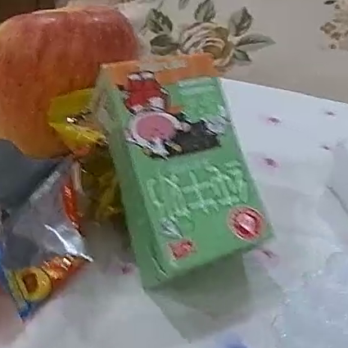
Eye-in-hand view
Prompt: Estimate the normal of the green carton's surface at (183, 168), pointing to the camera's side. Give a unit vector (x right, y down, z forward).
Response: x=0.36, y=-0.36, z=-0.86

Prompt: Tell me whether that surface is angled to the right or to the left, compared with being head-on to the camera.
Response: Right.

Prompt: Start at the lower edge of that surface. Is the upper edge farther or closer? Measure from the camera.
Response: Farther.

